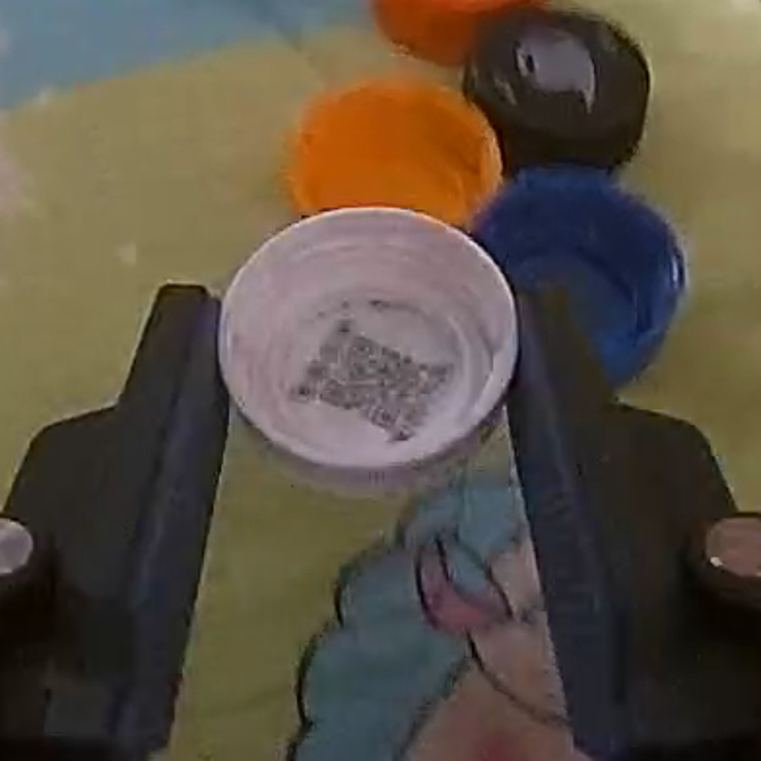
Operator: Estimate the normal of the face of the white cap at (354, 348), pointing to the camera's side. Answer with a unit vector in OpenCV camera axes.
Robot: (0.06, -0.20, -0.98)
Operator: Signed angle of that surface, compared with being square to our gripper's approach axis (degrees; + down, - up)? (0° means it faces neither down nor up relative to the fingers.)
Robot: -45
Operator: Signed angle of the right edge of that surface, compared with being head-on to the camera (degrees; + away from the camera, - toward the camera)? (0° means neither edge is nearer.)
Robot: 3
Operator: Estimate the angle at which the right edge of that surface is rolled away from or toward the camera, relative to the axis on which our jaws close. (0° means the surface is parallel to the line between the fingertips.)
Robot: Away from the camera by 3 degrees.
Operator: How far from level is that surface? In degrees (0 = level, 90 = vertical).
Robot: 18 degrees.
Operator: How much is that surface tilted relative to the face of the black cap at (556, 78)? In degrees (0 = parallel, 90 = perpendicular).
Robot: 13 degrees.
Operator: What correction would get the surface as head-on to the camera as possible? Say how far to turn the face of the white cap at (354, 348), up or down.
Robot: Turn it down by 13 degrees.
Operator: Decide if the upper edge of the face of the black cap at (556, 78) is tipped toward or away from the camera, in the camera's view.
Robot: Away from the camera.
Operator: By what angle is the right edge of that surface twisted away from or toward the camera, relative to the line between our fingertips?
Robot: Away from the camera by 2 degrees.
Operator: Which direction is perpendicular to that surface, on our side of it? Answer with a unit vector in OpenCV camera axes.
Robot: (0.05, -0.42, -0.91)
